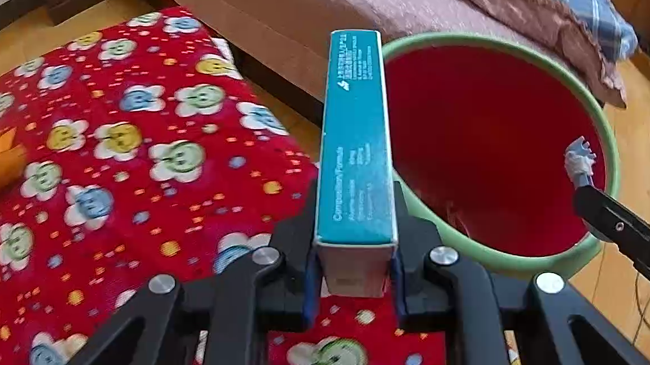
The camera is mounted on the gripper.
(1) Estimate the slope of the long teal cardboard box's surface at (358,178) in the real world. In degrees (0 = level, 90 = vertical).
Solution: 9 deg
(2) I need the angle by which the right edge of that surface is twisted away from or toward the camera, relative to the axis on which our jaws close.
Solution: 1 deg toward the camera
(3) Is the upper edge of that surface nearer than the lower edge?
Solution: no
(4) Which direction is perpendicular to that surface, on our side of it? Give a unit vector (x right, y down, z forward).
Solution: x=-0.09, y=-0.48, z=-0.87
